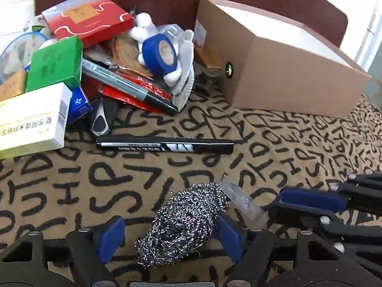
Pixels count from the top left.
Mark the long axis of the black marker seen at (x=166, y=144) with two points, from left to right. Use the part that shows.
(x=95, y=142) and (x=237, y=148)
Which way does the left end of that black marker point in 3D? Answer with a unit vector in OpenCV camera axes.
x=-0.97, y=-0.05, z=-0.25
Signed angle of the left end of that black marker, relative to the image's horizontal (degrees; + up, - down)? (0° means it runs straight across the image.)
2
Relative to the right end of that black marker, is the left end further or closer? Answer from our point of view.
Closer.
